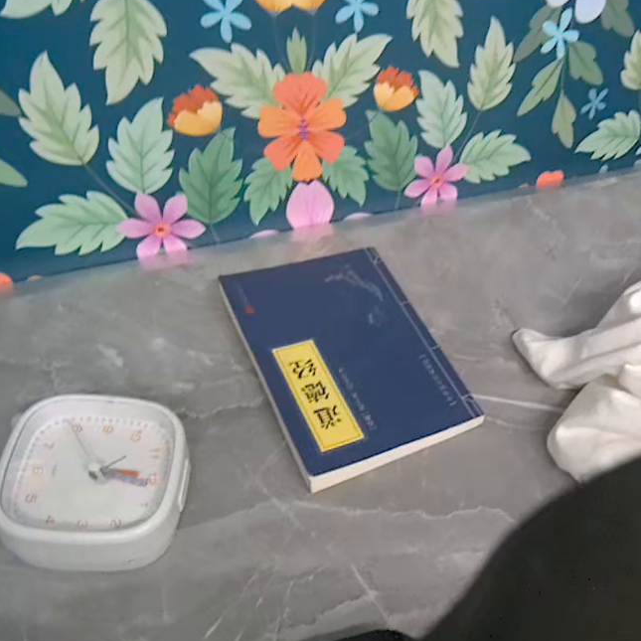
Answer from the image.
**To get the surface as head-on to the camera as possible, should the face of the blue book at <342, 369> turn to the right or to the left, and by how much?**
Turn it to the left by 3 deg

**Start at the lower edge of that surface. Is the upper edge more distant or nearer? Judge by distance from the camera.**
More distant

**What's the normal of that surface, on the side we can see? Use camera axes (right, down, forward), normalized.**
x=0.02, y=-0.72, z=-0.69

